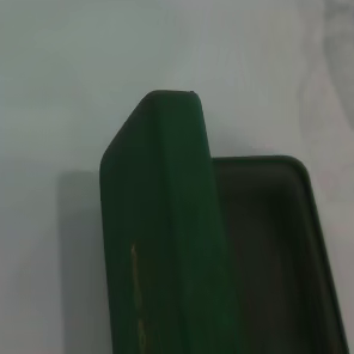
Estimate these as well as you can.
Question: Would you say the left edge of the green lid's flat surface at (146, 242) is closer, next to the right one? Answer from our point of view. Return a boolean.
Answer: False

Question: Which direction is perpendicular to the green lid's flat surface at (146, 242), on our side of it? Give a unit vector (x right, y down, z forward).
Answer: (-0.95, -0.01, -0.33)

